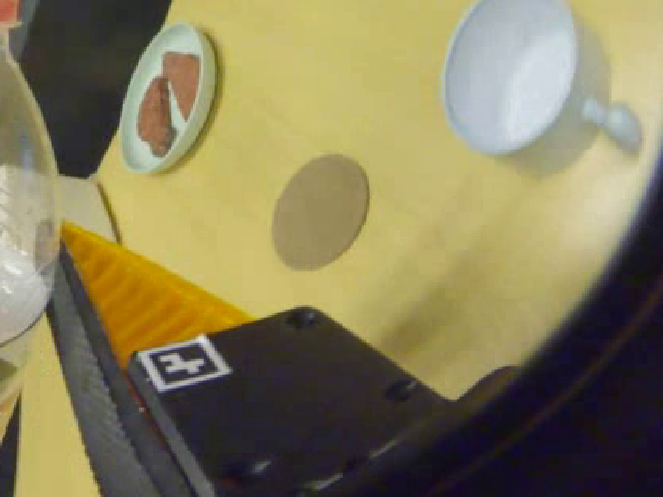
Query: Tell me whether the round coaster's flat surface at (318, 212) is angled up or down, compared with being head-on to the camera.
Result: Up.
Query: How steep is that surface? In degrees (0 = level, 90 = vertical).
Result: 0°.
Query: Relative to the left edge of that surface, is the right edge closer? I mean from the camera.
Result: Yes.
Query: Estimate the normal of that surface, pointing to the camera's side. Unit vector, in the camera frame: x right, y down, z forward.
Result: x=-0.69, y=-0.12, z=-0.71
